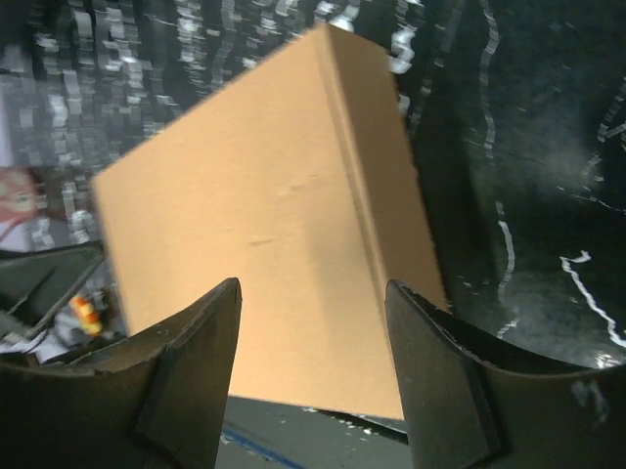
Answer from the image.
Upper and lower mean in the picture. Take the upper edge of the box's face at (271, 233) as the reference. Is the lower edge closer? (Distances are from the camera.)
No
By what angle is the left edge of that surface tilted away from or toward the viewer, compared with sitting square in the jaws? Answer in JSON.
{"direction": "away", "degrees": 37}
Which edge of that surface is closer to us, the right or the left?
The right edge
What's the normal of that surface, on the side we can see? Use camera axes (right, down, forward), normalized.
x=-0.61, y=0.13, z=-0.78
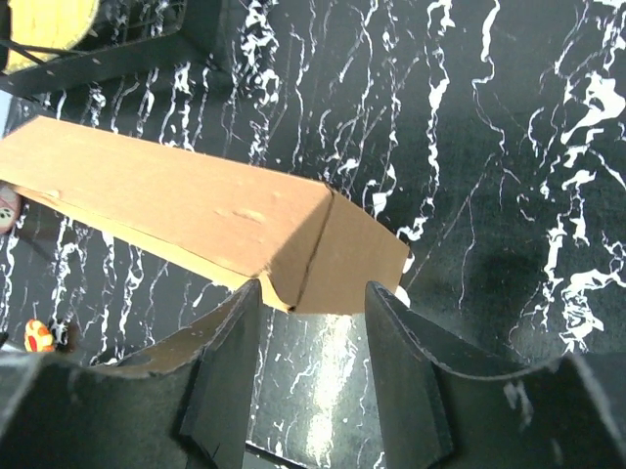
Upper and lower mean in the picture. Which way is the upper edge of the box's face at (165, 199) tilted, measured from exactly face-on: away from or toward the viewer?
Away
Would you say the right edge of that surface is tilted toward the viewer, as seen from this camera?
Yes
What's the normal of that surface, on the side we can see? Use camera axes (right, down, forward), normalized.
x=-0.17, y=-0.66, z=-0.73
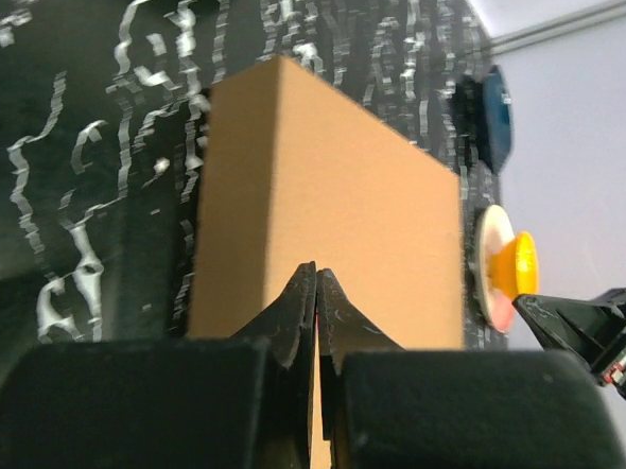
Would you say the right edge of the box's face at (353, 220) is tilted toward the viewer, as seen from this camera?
No
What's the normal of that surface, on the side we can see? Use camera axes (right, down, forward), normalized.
x=0.77, y=-0.06, z=-0.63
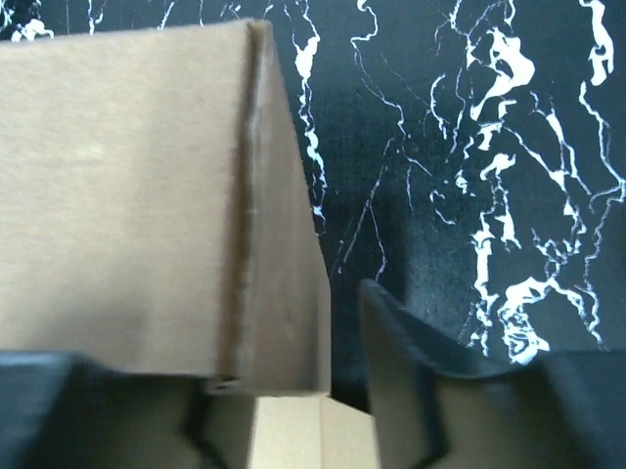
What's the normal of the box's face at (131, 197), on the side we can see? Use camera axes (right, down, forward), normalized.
x=-0.05, y=-0.20, z=-0.98
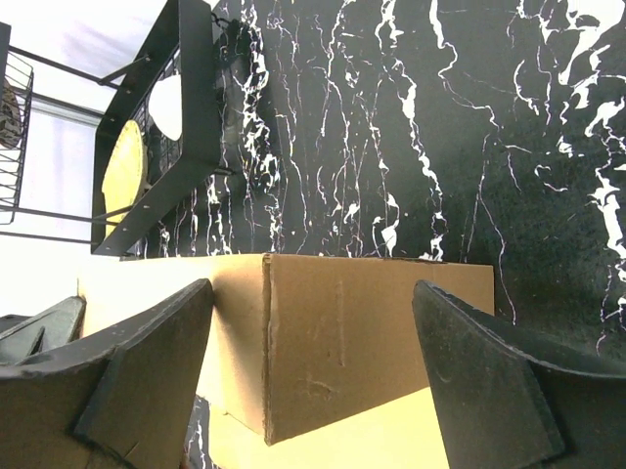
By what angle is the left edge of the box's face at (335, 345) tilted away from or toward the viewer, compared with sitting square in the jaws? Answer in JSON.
{"direction": "toward", "degrees": 43}
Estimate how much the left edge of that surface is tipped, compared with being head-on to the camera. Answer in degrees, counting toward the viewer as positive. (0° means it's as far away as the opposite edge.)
46
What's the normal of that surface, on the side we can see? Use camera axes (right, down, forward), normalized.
x=0.67, y=-0.06, z=-0.74
